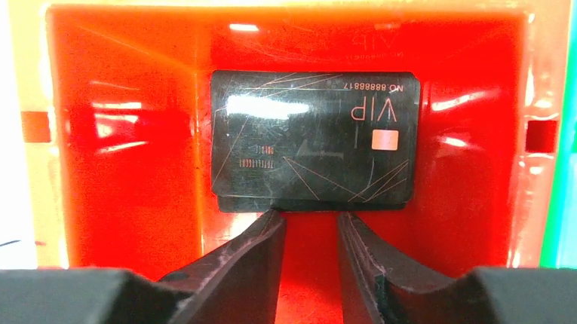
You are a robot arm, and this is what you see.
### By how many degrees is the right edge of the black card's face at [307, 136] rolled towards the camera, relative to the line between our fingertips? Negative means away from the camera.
2

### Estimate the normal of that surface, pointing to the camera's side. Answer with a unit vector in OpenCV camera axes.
(-0.10, 0.14, -0.98)

